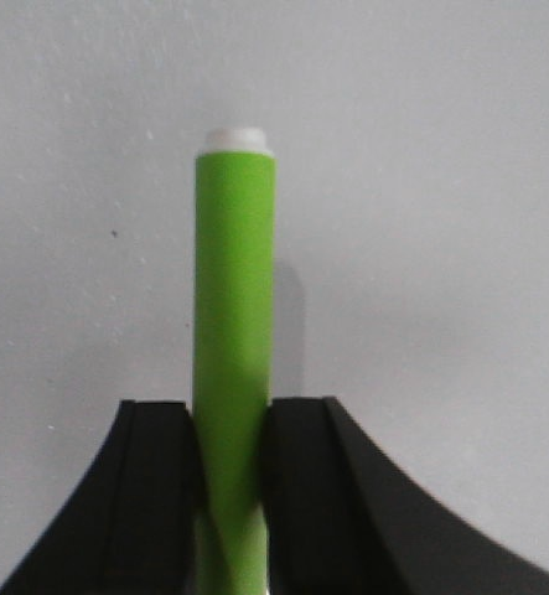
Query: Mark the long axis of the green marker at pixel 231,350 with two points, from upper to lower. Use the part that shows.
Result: 230,128 and 231,594
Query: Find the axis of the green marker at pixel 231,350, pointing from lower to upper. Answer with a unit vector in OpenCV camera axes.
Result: (0.01, -0.99, -0.11)
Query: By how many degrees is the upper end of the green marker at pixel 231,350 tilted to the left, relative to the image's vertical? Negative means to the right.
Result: 0
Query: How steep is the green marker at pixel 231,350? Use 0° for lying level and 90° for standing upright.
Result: 3 degrees
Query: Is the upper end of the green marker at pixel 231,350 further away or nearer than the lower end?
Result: nearer
